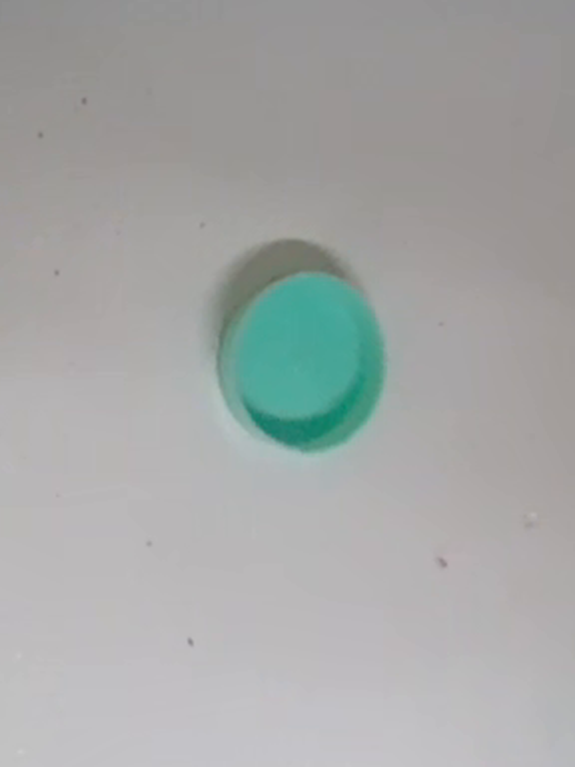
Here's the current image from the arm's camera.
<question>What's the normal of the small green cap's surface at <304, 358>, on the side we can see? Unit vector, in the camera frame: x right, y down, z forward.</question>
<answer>(0.33, 0.06, -0.94)</answer>
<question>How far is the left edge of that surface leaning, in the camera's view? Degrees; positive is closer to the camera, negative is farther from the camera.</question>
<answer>20</answer>
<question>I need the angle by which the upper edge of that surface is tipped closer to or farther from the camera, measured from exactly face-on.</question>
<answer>closer by 3°</answer>
